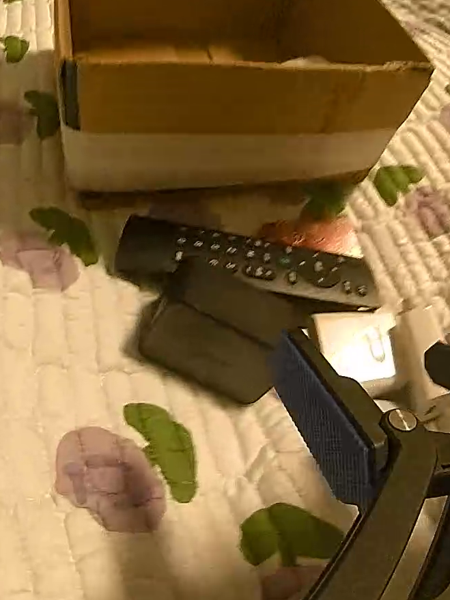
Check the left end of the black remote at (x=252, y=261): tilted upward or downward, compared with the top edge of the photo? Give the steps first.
Ends: left (x=121, y=230); right (x=382, y=290)
Result: up

